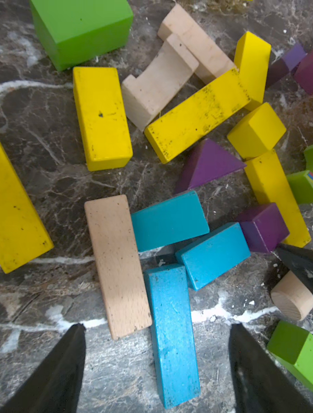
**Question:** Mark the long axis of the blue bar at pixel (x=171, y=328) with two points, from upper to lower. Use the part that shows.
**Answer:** (x=163, y=265) and (x=181, y=406)

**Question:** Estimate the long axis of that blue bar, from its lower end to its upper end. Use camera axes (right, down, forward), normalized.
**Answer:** x=-0.13, y=-0.99, z=0.03

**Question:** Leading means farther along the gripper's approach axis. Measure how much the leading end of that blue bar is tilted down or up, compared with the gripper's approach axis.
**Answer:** 61 deg up

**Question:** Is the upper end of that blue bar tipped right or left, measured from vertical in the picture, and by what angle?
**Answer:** 7 deg left

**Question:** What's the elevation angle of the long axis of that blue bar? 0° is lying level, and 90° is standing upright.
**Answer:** 1 deg

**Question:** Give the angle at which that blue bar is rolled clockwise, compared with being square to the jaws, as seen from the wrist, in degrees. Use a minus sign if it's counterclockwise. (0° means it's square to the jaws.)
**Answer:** -8

